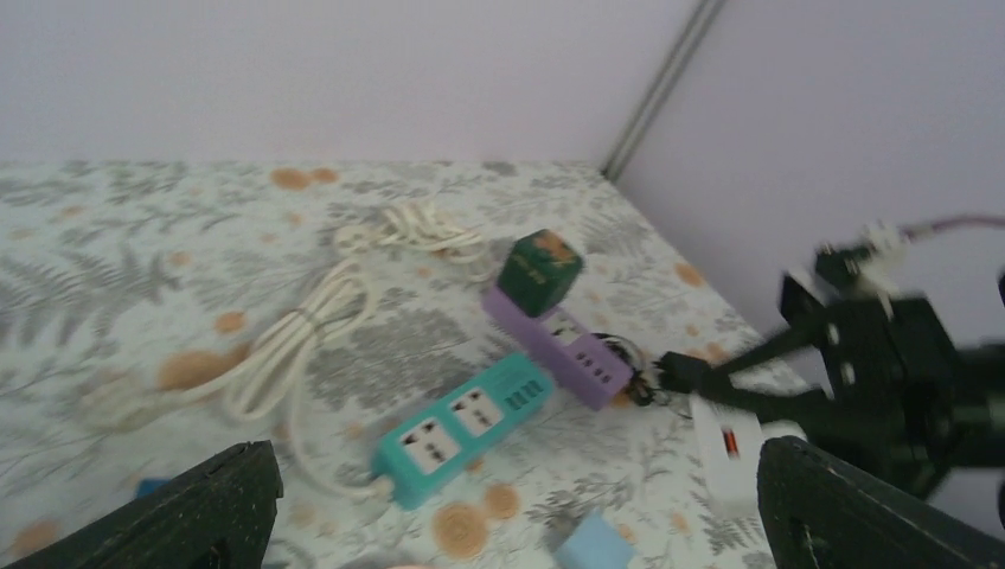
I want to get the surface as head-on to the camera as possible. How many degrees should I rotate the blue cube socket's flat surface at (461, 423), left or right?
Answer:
Turn it left by 20°
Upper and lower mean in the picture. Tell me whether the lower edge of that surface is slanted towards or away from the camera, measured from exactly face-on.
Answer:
Towards
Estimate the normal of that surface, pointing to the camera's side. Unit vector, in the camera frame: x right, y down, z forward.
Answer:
x=0.35, y=-0.69, z=-0.64
